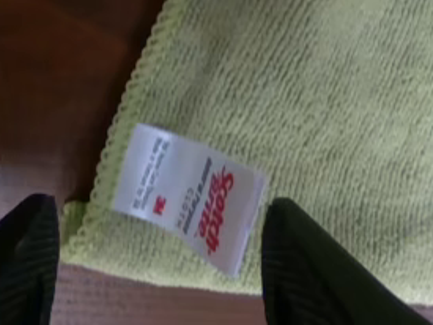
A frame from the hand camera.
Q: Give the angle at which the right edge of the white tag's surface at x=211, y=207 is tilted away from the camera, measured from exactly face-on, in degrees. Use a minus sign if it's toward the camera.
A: -47
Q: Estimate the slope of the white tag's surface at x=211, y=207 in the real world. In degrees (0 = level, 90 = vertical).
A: 75°
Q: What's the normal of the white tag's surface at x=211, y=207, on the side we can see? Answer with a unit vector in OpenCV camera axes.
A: (-0.73, -0.13, -0.67)
